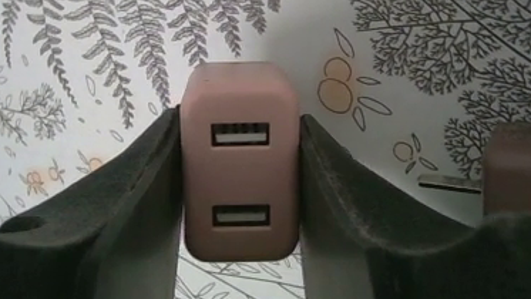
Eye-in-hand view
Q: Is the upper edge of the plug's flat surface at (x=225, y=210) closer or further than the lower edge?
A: closer
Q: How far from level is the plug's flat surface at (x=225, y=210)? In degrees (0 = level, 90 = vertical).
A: 31 degrees
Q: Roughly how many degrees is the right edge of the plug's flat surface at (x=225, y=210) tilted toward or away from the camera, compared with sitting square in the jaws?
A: toward the camera by 1 degree
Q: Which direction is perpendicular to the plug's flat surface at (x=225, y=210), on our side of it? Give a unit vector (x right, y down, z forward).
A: (0.01, 0.31, -0.95)
